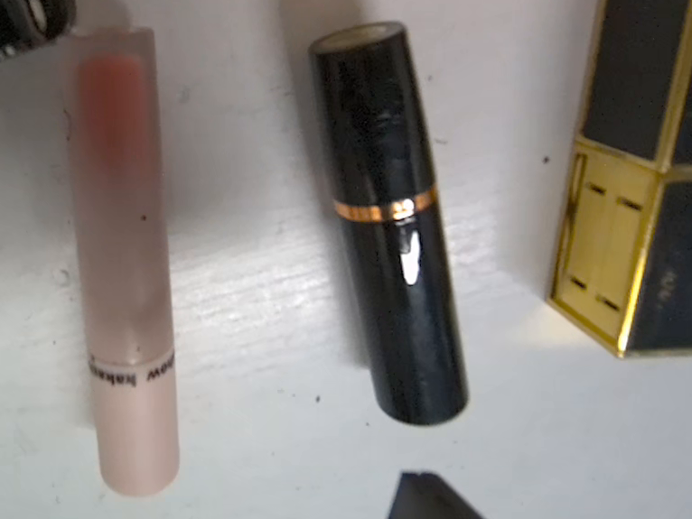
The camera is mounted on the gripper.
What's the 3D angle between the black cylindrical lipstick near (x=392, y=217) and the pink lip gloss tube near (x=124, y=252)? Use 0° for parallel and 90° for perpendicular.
13°
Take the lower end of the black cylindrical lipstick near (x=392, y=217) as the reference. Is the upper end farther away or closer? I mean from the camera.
closer
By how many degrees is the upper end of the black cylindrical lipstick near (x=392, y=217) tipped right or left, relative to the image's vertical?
10° left
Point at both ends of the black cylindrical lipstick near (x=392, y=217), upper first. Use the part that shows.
(x=358, y=25) and (x=428, y=424)
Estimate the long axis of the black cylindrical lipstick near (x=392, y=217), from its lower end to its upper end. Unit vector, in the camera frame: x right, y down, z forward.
x=-0.16, y=-0.85, z=-0.49
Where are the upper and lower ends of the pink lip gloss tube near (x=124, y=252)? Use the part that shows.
(x=106, y=29) and (x=142, y=496)
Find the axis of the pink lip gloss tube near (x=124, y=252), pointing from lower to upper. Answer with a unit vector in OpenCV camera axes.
x=0.06, y=-0.89, z=-0.46
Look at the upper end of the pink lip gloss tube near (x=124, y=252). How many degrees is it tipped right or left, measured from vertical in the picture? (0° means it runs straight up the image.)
4° left
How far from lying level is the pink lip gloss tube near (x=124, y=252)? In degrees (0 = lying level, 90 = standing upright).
2°
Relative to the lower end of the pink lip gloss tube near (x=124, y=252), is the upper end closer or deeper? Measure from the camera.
closer
